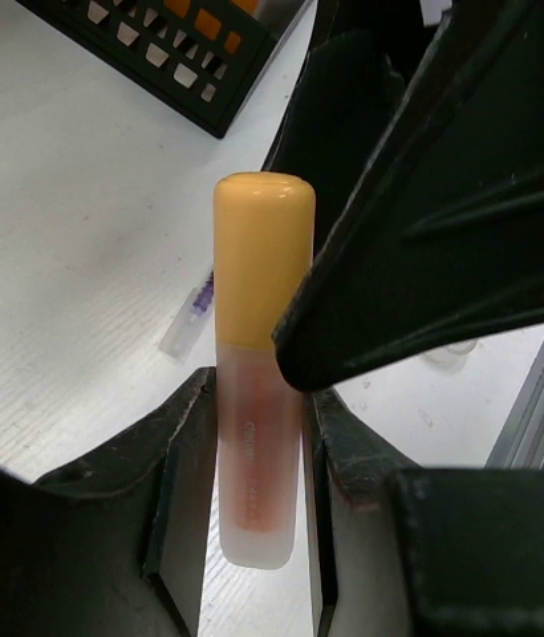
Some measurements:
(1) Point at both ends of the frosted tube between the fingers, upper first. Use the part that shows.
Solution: (254, 172) and (255, 568)
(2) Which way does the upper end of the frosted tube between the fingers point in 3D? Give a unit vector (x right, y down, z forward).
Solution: (0.01, -0.93, -0.37)
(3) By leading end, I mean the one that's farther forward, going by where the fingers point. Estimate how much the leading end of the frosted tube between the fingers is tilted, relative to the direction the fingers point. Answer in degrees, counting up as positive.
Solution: 62
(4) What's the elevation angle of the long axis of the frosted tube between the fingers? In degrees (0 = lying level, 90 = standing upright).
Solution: 40 degrees
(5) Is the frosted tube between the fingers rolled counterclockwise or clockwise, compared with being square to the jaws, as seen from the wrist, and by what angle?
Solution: 1 degree clockwise
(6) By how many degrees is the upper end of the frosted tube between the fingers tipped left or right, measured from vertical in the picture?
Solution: 0 degrees
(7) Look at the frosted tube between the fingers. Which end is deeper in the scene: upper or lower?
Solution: Lower
